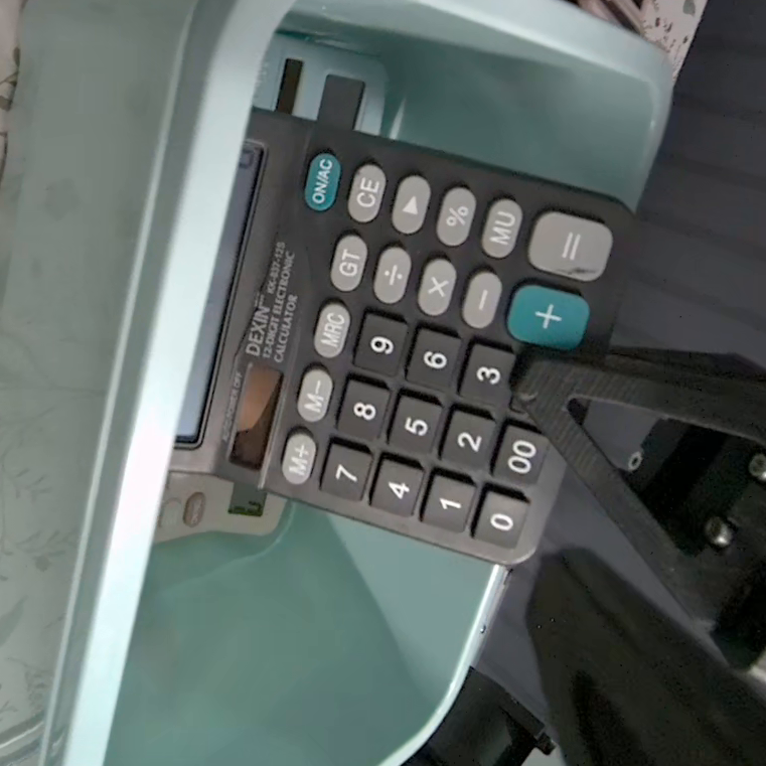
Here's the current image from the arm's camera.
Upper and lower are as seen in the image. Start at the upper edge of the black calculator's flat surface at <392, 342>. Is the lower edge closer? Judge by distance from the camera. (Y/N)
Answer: N
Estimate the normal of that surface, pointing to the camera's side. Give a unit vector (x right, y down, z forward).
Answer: [0.11, 0.37, -0.92]
